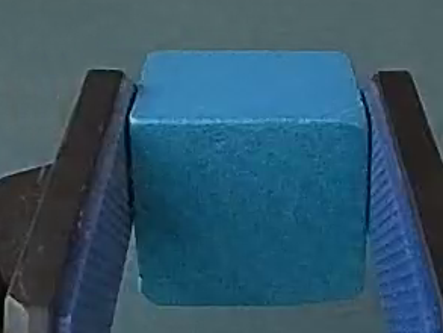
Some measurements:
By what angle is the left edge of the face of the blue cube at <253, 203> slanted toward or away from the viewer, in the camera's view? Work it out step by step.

Normal (right, down, forward): x=0.03, y=0.58, z=-0.81
Result: 4° toward the viewer.

